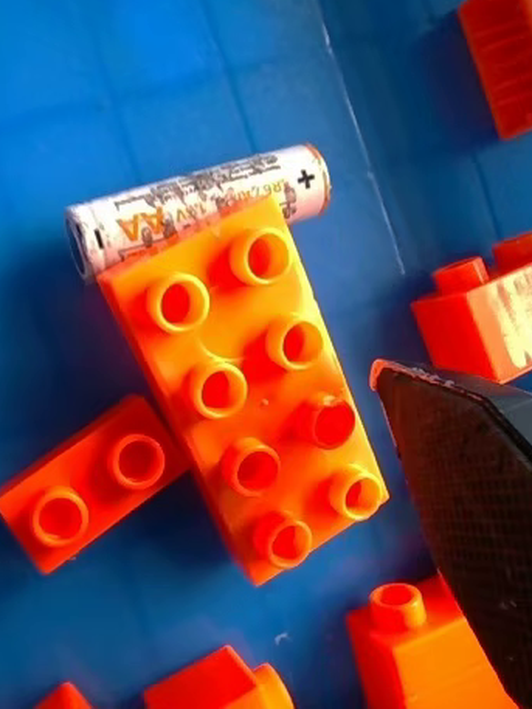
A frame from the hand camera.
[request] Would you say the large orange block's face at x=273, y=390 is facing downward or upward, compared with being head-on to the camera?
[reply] down
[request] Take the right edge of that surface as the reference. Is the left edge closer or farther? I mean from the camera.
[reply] closer
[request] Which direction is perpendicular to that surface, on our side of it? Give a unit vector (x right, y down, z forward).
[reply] [0.42, 0.11, -0.90]
